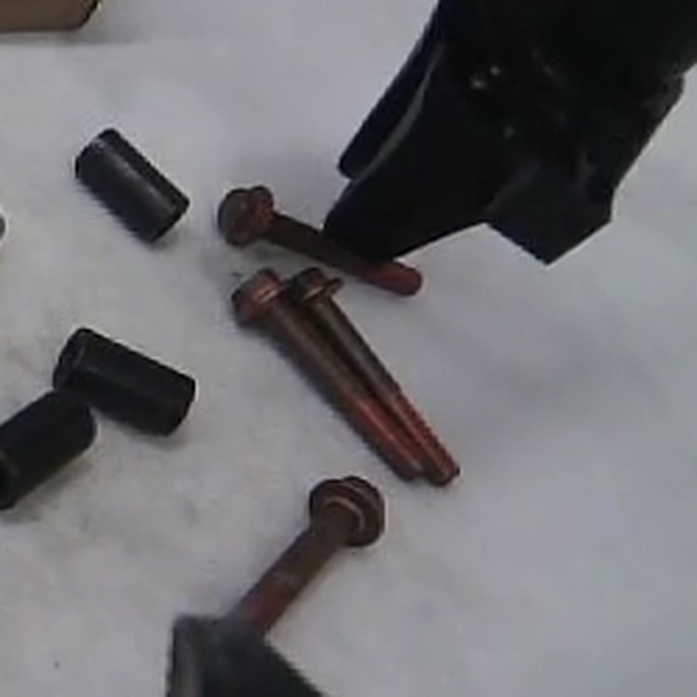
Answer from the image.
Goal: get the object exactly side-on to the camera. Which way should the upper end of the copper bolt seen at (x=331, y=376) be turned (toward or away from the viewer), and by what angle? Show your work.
Ends: upper (x=244, y=282); lower (x=421, y=474)
Axis, lower to upper (right, down, forward): [-0.66, -0.75, 0.07]
Result: turn it toward the viewer by 4 degrees
